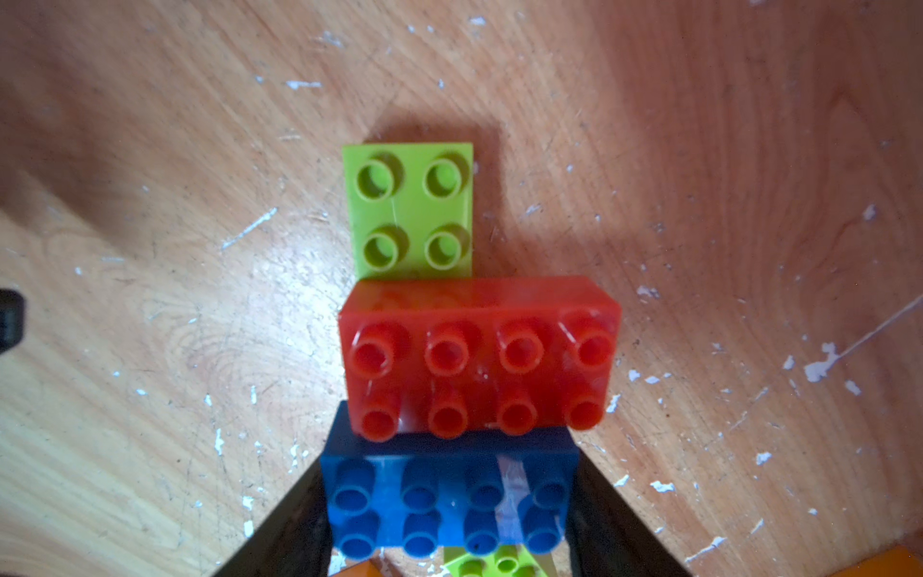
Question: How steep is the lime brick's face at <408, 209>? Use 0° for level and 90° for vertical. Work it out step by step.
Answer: Normal (right, down, forward): (0.06, 0.34, -0.94)
Up: (0.07, 0.37, -0.93)
Result: 2 degrees

